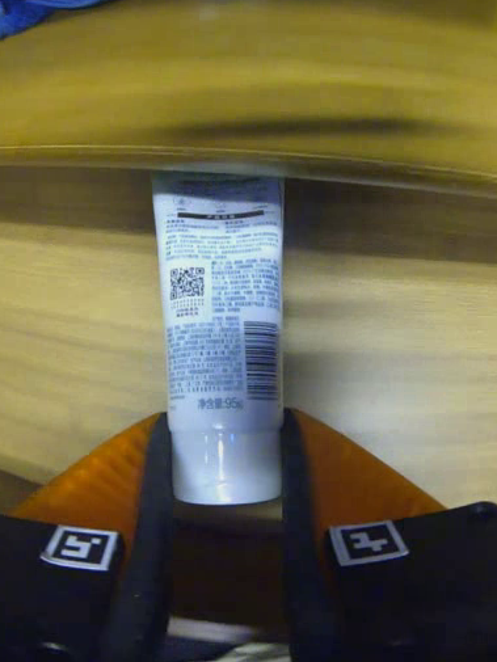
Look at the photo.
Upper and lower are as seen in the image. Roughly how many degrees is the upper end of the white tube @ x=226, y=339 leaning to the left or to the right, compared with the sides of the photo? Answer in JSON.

{"direction": "left", "degrees": 2}

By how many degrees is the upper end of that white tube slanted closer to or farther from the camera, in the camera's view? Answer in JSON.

{"direction": "farther", "degrees": 4}

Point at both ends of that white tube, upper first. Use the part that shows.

x=222, y=171 and x=231, y=505

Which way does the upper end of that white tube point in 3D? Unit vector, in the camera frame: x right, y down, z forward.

(-0.03, -1.00, 0.07)

